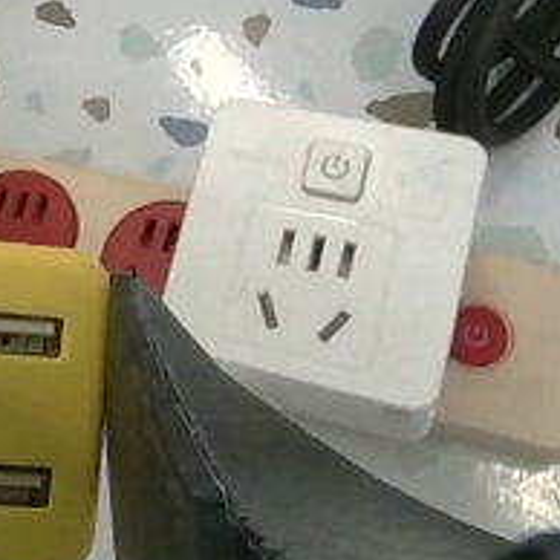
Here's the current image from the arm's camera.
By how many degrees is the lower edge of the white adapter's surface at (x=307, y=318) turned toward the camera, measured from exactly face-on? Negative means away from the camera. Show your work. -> Normal (right, down, forward): [-0.09, -0.22, -0.97]
Result: 11
